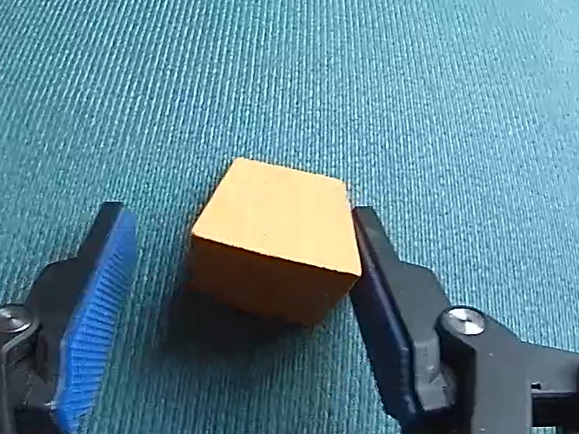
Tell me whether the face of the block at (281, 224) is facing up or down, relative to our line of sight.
Up
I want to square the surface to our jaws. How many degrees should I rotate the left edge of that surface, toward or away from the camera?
Turn it 7° away from the camera
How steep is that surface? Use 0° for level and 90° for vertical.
25°
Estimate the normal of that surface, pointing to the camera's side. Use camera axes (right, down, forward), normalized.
(0.18, -0.75, -0.64)
